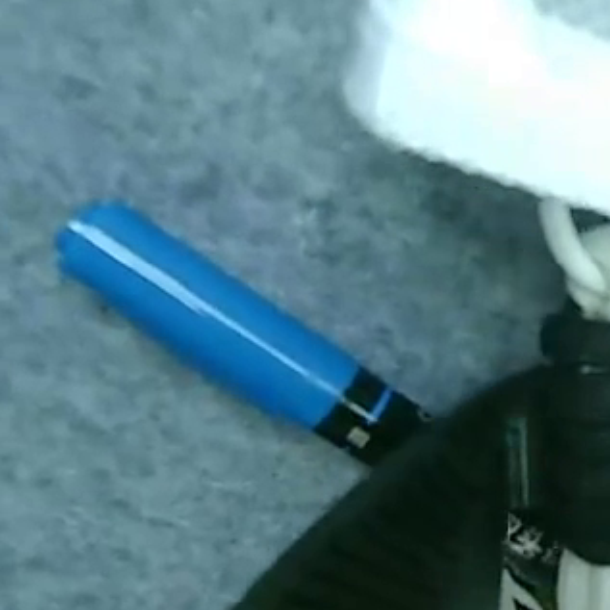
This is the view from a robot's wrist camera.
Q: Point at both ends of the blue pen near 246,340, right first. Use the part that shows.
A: 403,447 and 70,220
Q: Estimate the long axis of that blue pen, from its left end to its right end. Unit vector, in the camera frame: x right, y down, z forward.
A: x=0.79, y=0.61, z=0.04
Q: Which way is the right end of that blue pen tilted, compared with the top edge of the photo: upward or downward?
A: down
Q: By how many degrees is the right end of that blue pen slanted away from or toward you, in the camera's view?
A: away by 1 deg
